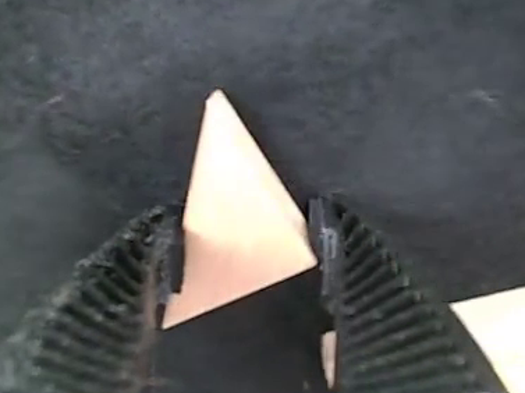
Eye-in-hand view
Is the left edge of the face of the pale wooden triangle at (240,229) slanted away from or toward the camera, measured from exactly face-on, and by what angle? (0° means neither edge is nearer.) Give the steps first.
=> Normal (right, down, forward): (-0.16, 0.38, -0.91)
Result: Away by 12°.
